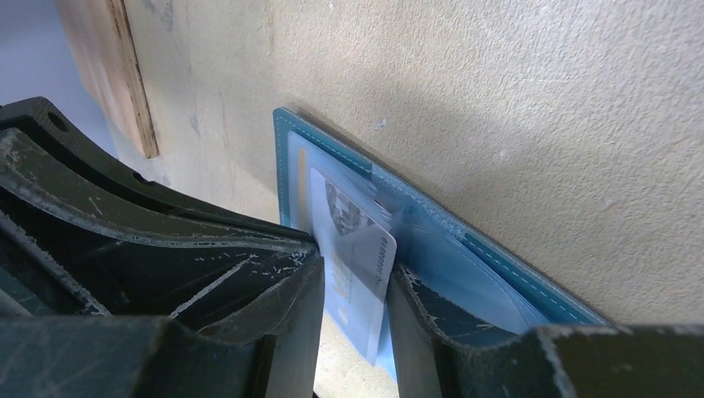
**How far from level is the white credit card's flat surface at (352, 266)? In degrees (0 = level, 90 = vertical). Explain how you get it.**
Normal (right, down, forward): [-0.77, 0.34, -0.54]
Up: [-0.72, 0.34, -0.60]
Result: 4°

